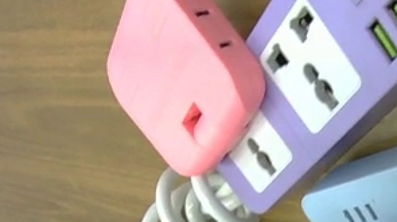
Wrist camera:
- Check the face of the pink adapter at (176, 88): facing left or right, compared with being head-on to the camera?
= Left.
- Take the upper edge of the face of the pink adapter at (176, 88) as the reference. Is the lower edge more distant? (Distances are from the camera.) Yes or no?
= Yes.
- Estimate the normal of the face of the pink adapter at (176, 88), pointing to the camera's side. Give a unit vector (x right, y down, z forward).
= x=-0.70, y=0.34, z=-0.62
